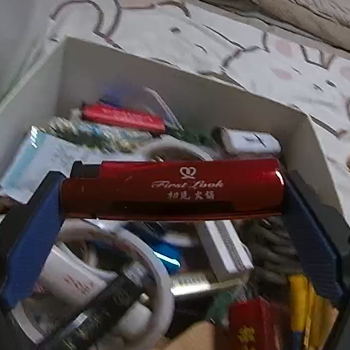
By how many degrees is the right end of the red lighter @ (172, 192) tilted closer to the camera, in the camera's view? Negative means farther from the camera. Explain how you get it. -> Ends: right (284, 186); left (61, 189)
Axis, left to right (right, down, forward): [1.00, -0.01, 0.00]
Result: 0
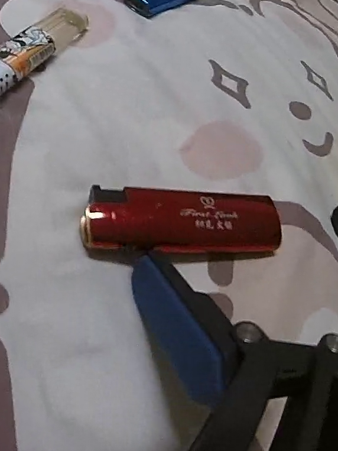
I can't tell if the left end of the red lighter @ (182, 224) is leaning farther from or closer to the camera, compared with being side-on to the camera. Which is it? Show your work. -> Ends: left (81, 214); right (282, 231)
Axis, right to left (right, down, forward): [-0.90, -0.09, -0.42]
Result: Closer.
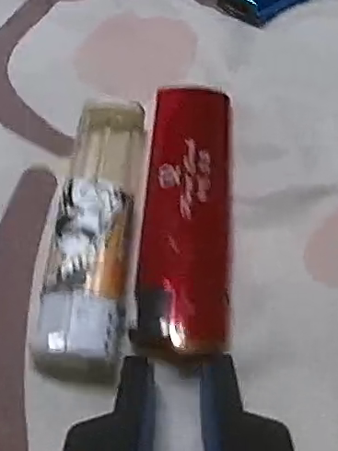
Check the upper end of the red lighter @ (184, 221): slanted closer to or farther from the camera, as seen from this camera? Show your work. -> Ends: upper (192, 87); lower (177, 356)
Axis, lower to upper (right, down, forward): [0.06, -0.83, 0.55]
Result: Farther.
